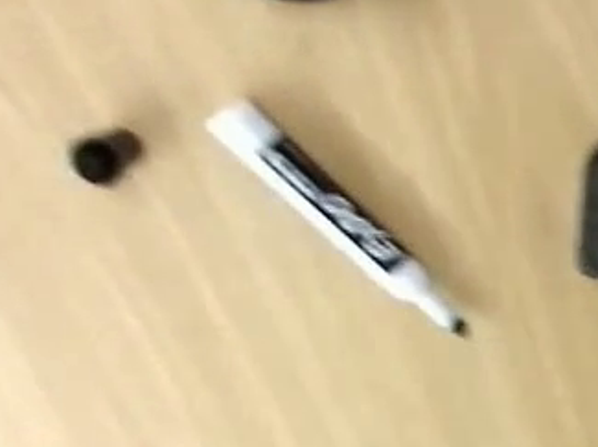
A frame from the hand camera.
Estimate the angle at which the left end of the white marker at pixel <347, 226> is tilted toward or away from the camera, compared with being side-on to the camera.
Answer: 4° toward
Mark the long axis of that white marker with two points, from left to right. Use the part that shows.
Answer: <219, 109> and <464, 333>
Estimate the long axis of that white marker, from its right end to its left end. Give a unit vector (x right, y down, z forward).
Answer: (-0.72, -0.70, -0.04)
